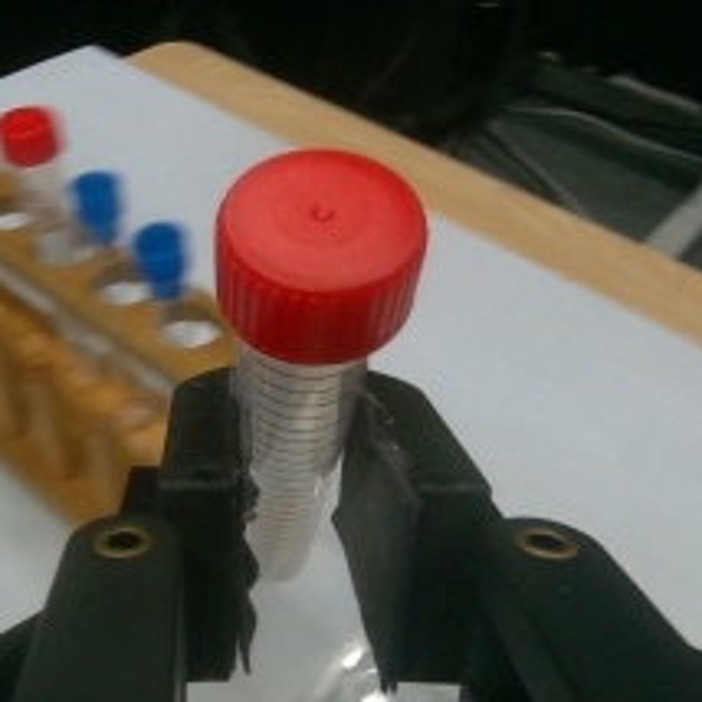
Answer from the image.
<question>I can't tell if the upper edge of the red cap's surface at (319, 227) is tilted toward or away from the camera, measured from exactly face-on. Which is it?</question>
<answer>away</answer>
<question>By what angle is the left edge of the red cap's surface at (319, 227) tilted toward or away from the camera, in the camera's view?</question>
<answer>5° toward</answer>
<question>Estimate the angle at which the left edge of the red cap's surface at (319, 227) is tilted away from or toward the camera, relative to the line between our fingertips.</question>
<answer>3° away</answer>
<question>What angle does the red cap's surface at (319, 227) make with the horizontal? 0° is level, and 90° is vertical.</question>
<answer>14°</answer>
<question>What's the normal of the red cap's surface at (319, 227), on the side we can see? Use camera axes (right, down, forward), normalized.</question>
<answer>(0.11, -0.52, -0.85)</answer>
